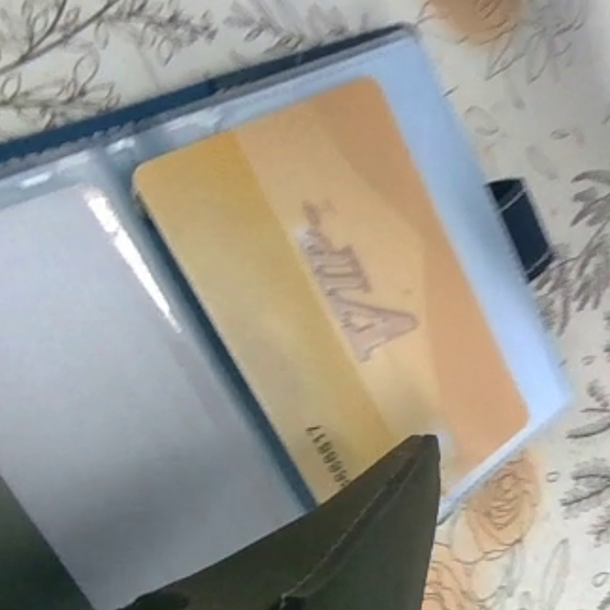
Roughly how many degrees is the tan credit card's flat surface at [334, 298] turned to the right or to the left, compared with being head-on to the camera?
31 degrees to the right
